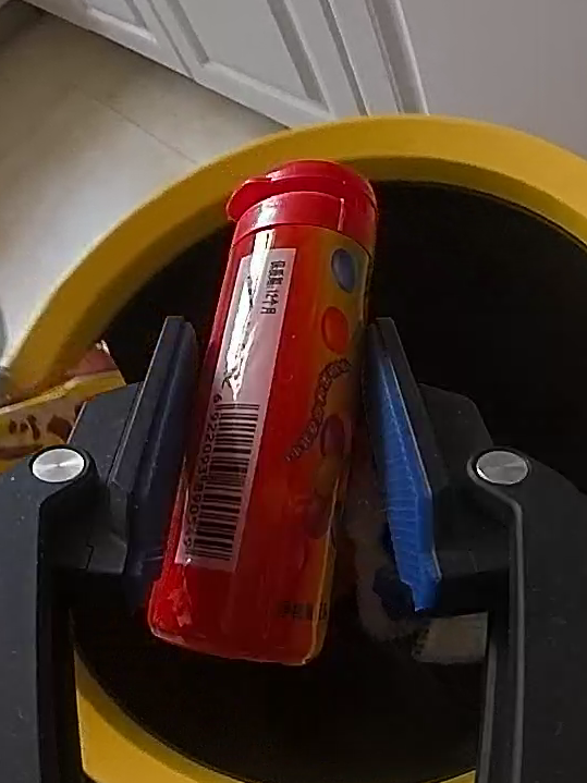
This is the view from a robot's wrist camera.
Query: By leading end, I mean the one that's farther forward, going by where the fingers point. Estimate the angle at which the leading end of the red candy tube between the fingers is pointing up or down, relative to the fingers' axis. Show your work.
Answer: Ends: upper (316, 159); lower (233, 660)
Axis, lower to upper (right, down, forward): x=0.15, y=-0.96, z=0.24
Fingers: x=-0.02, y=-0.55, z=0.83
Result: up by 43 deg
